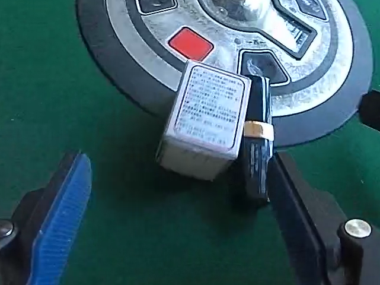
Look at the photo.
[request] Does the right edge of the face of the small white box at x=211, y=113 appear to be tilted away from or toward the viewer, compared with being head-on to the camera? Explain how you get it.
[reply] Normal (right, down, forward): (0.22, -0.41, -0.88)
Result: away
